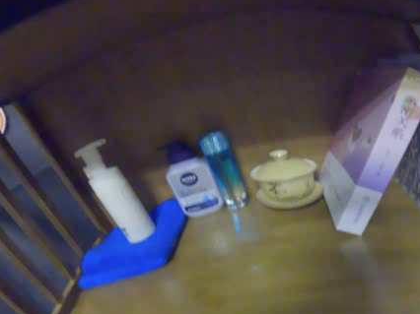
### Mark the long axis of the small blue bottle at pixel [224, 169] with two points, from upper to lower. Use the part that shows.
[208, 132] and [240, 207]

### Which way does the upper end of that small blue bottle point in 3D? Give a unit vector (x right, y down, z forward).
(-0.31, -0.88, -0.36)

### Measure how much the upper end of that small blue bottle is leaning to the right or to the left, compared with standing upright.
0 deg

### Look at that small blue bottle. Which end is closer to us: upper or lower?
Upper

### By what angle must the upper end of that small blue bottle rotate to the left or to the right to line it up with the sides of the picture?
Turn it 22 deg right

